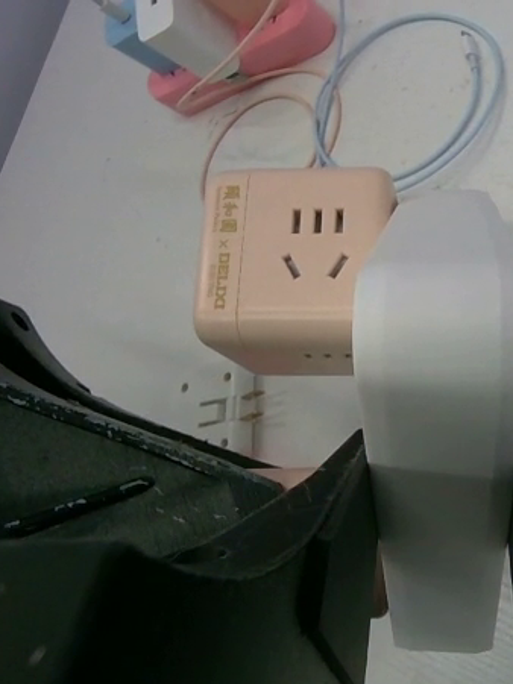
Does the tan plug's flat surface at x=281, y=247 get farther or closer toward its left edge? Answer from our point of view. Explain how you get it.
Normal (right, down, forward): (-0.36, -0.26, -0.90)
Result: Farther.
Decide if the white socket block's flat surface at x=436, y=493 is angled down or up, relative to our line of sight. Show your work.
Normal (right, down, forward): (-0.23, 0.57, -0.79)
Result: Down.
